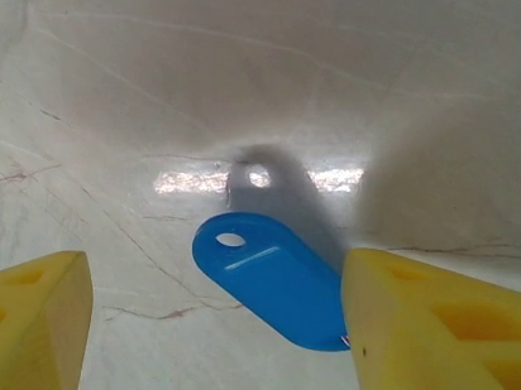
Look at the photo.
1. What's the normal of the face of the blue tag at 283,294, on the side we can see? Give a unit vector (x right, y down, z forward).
x=-0.01, y=0.70, z=-0.71
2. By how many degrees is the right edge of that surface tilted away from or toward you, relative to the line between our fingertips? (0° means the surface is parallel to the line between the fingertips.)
Toward by 5°
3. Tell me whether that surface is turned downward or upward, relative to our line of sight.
Down
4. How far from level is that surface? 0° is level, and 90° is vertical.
16°
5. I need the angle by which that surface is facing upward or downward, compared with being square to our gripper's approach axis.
Down by 6°
